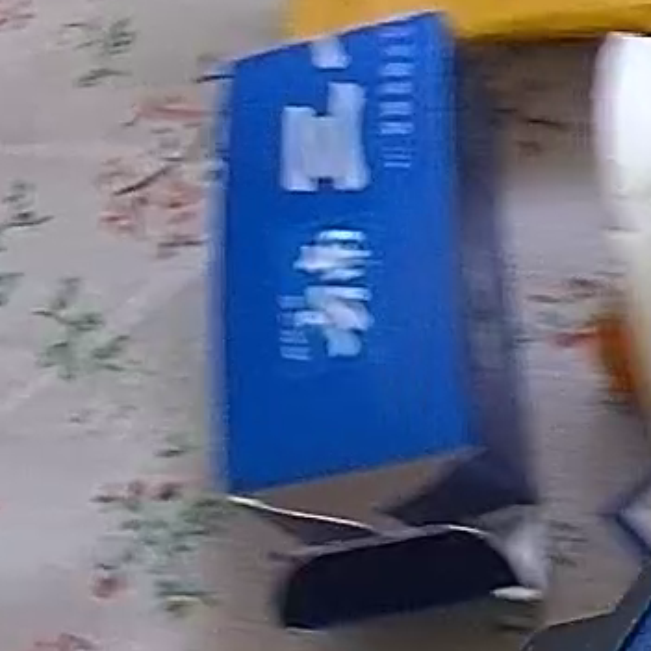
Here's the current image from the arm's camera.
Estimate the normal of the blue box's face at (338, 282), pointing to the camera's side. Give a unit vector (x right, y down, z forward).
(-0.33, -0.43, -0.84)

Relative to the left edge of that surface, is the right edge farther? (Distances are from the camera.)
No.

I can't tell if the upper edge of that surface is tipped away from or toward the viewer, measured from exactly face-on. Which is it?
Away.

